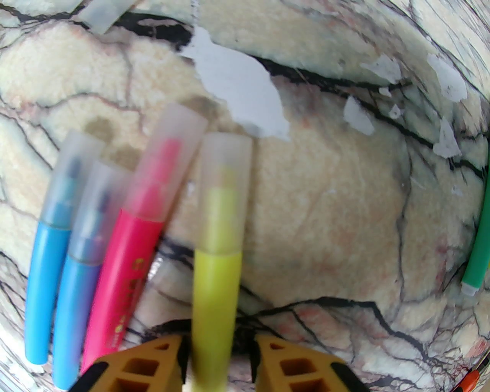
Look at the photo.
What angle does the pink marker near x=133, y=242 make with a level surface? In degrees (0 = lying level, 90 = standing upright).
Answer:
4 degrees
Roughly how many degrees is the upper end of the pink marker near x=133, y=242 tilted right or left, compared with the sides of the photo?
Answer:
18 degrees right
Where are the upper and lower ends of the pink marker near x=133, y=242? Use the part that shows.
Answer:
x=186, y=107 and x=97, y=377
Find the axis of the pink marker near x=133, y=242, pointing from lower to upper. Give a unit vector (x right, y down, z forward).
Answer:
x=0.38, y=-0.92, z=-0.01
